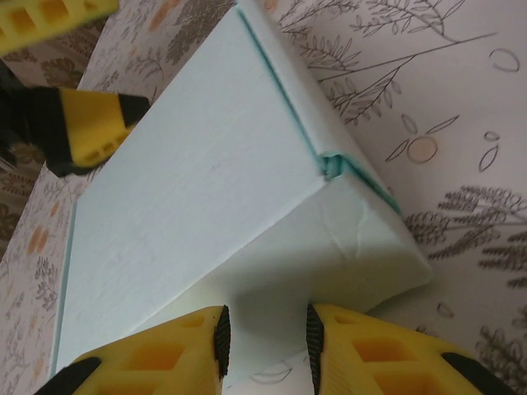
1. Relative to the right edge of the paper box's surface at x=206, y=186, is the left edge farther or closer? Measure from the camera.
Farther.
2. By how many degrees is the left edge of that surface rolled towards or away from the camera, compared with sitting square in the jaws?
41° away from the camera.
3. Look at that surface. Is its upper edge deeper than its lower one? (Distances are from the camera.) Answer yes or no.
Yes.
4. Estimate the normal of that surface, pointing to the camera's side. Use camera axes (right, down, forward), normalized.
[-0.67, -0.32, -0.68]
